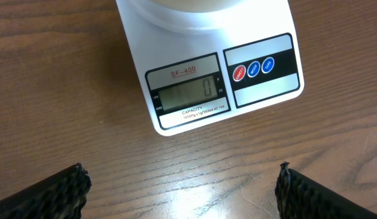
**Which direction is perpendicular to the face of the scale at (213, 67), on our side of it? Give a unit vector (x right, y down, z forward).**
x=0.13, y=0.11, z=-0.99

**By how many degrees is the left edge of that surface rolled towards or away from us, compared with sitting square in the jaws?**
Towards us by 6°.

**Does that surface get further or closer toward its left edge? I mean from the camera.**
Closer.

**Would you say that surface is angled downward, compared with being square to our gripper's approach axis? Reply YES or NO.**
NO

